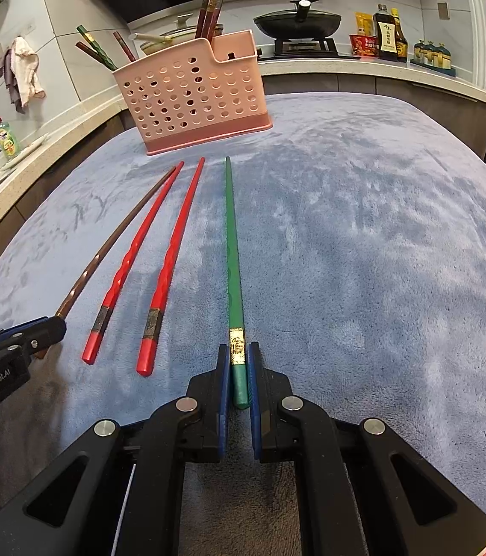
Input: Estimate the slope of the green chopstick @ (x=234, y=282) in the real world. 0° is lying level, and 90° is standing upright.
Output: 0 degrees
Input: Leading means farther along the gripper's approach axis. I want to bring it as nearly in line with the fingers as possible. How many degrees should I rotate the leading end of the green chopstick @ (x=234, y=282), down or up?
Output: turn it down by 36 degrees
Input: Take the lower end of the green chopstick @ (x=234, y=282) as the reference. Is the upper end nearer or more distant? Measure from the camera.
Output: more distant
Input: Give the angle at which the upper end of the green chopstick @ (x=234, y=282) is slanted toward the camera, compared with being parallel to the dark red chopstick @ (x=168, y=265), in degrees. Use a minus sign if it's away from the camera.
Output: -1
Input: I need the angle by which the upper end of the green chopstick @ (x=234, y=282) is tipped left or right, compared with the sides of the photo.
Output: left by 3 degrees
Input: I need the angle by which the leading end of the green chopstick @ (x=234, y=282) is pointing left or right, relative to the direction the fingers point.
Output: left by 4 degrees
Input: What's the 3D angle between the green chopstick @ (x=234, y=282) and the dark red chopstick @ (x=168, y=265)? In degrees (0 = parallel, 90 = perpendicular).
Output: 5 degrees
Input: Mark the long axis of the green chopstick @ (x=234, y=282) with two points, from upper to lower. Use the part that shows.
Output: (x=228, y=156) and (x=241, y=409)
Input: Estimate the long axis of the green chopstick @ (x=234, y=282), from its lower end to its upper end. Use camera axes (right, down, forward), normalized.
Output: x=-0.06, y=-0.76, z=0.65
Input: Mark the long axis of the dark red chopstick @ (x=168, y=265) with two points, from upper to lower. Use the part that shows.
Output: (x=203, y=157) and (x=142, y=375)
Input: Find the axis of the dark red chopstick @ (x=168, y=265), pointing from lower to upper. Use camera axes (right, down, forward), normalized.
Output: x=0.03, y=-0.77, z=0.64
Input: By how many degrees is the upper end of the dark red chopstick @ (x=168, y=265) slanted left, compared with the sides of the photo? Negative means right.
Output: -16
